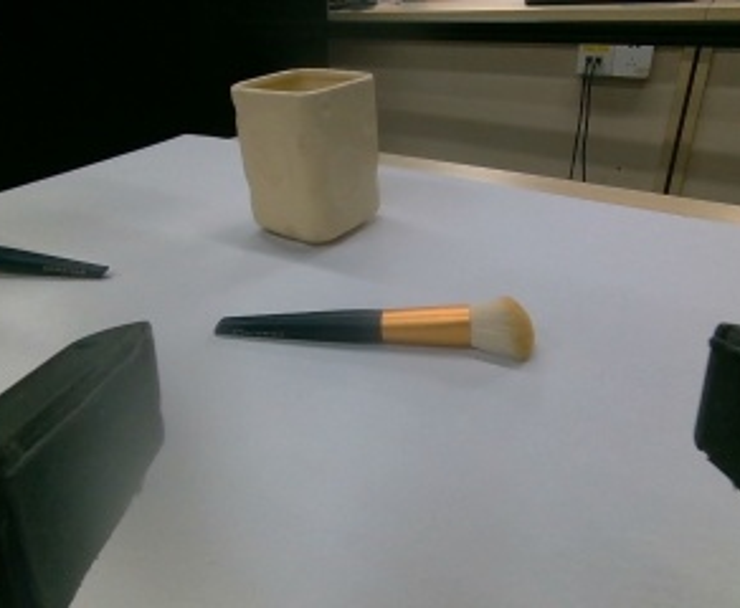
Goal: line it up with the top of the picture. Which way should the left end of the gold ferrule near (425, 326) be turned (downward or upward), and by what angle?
0°
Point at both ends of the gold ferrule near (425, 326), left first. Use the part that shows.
(381, 326) and (470, 326)
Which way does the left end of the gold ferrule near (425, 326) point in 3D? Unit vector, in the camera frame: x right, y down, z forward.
[-0.98, 0.01, 0.20]
